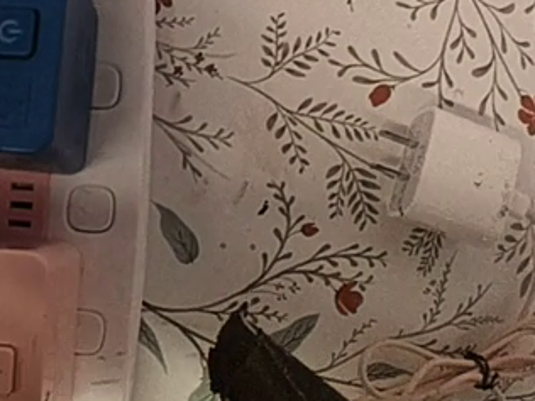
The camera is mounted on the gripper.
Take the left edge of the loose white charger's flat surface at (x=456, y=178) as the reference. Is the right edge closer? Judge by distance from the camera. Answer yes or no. No.
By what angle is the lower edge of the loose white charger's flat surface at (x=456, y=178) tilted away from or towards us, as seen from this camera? Towards by 3 degrees.
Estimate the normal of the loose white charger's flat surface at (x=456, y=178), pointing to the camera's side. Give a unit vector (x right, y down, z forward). [0.18, -0.01, -0.98]
